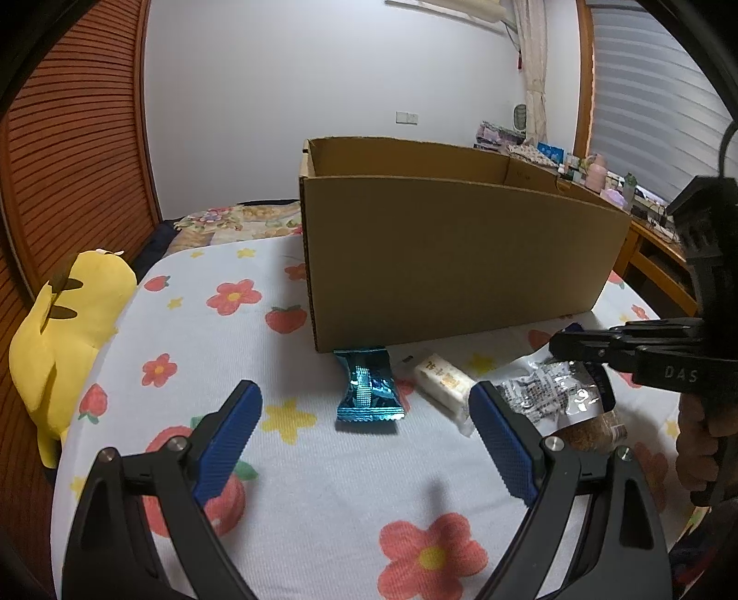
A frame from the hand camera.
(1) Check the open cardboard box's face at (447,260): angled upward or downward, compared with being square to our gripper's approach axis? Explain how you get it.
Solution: Normal (right, down, forward): x=0.20, y=0.64, z=-0.75
Fingers: x=-0.02, y=-0.24, z=0.97
Result: downward
